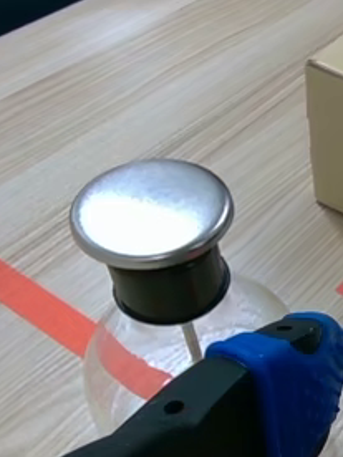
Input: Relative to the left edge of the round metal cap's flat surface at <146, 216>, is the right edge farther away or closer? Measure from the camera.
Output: Closer
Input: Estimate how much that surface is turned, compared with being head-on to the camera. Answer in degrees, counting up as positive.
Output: 45
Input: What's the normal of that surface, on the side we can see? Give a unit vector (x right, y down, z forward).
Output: x=-0.16, y=-0.69, z=-0.71
